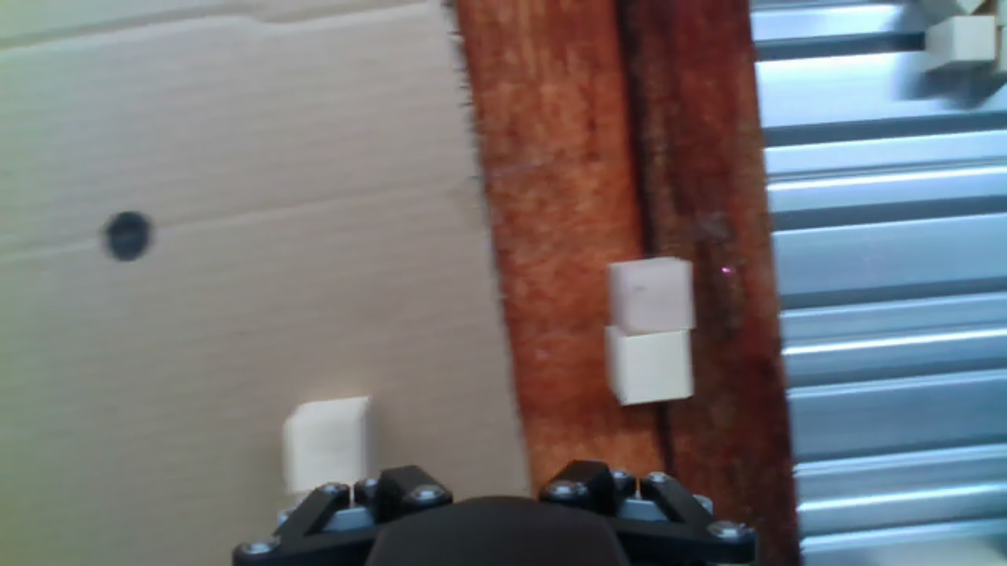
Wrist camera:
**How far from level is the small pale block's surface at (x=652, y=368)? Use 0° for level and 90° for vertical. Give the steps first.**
Normal (right, down, forward): x=0.03, y=0.11, z=-0.99
Up: x=0.07, y=0.11, z=-0.99
Result: 2 degrees

